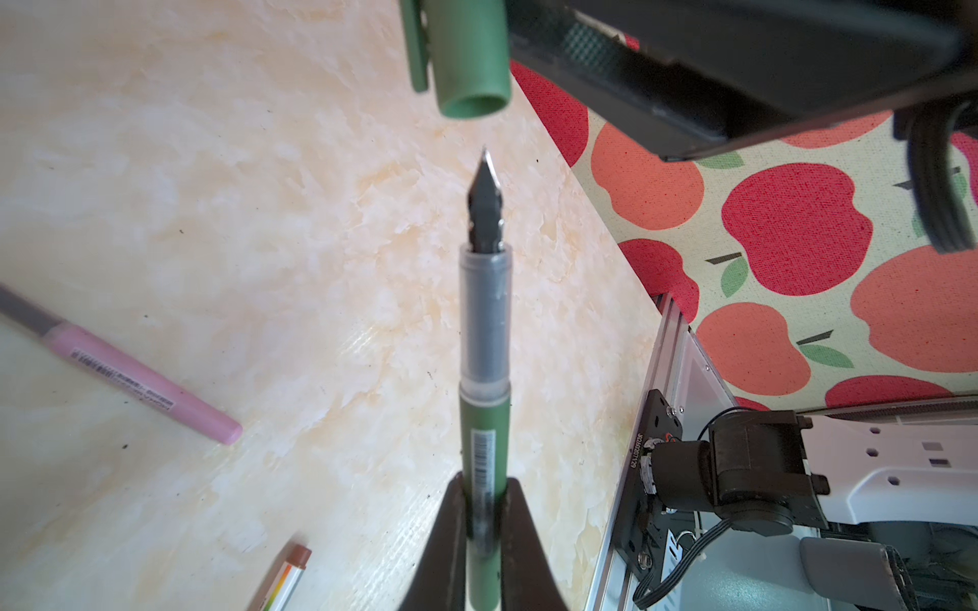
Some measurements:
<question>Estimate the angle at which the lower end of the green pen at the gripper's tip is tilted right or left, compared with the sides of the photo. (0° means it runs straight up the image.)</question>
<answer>0 degrees</answer>
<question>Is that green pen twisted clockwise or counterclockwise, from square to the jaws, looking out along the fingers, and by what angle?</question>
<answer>1 degree counterclockwise</answer>
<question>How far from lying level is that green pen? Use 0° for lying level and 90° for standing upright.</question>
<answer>33 degrees</answer>
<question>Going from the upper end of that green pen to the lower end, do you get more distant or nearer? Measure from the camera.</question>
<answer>more distant</answer>
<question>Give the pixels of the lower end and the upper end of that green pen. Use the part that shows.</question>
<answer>(485, 610) and (482, 150)</answer>
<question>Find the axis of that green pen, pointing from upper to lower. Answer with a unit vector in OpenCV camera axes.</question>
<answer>(0.00, 0.94, 0.35)</answer>
